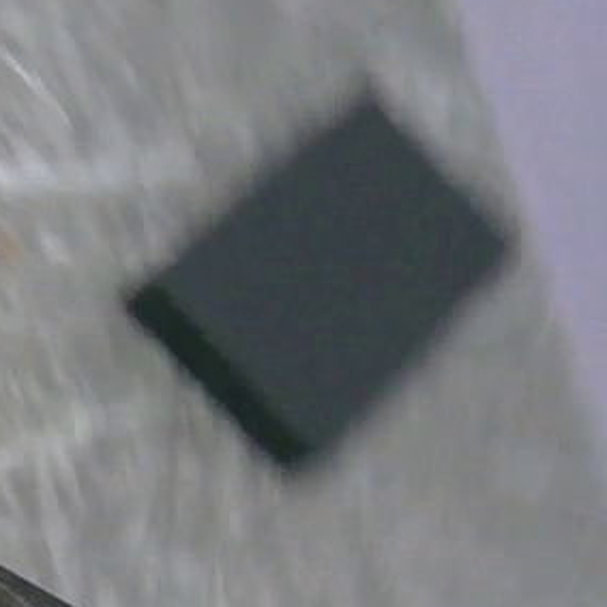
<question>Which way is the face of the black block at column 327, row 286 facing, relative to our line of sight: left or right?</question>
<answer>right</answer>
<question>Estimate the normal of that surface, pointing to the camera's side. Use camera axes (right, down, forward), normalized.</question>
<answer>(0.61, -0.38, -0.69)</answer>
